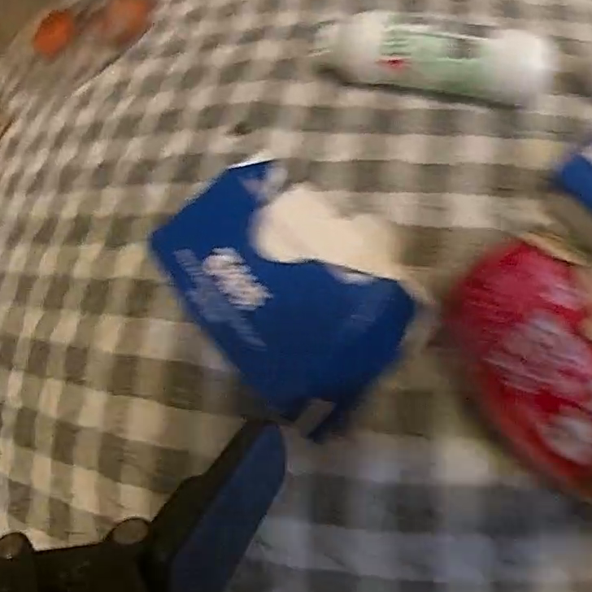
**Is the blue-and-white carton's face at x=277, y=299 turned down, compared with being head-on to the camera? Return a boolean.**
false

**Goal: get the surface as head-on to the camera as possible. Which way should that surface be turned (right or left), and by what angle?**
turn it 18° right

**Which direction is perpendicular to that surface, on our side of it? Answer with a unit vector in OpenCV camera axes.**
x=-0.25, y=-0.36, z=-0.90

